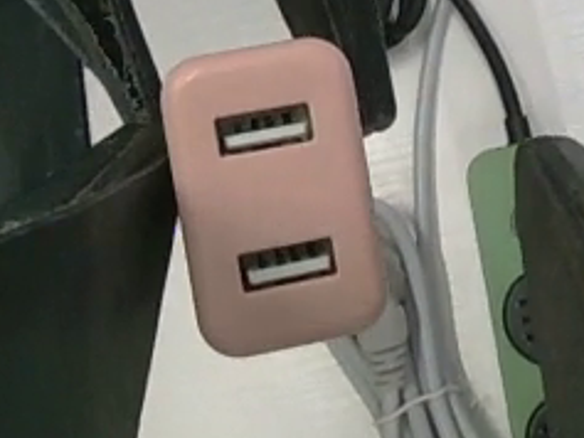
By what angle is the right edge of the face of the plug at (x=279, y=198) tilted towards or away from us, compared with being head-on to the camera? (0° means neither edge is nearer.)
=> 1° away.
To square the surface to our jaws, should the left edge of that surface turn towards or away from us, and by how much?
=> Turn it 6° away from us.
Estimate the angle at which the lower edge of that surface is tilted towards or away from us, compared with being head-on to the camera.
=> 6° away.
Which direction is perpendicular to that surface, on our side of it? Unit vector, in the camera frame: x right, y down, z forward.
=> [0.03, 0.12, -0.99]
